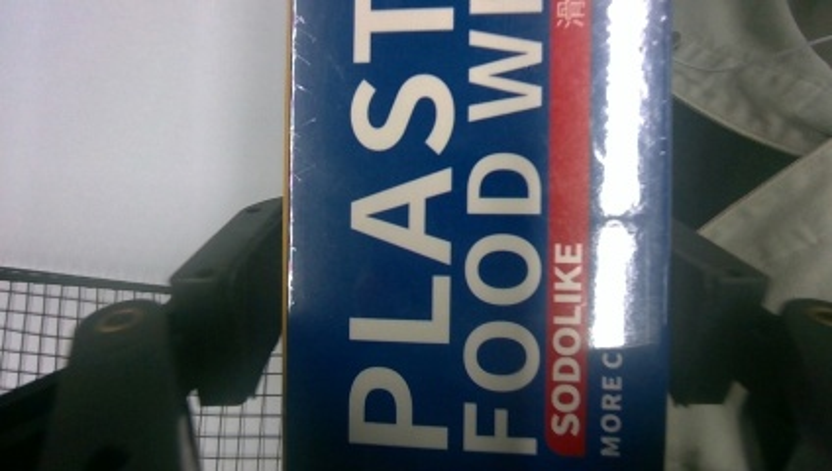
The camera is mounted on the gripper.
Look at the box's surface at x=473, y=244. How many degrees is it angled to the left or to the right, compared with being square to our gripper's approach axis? 6 degrees to the left
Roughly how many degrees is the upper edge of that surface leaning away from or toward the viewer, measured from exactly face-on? 1 degree toward the viewer
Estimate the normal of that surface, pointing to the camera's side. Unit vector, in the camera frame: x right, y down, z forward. (-0.11, 0.00, -0.99)
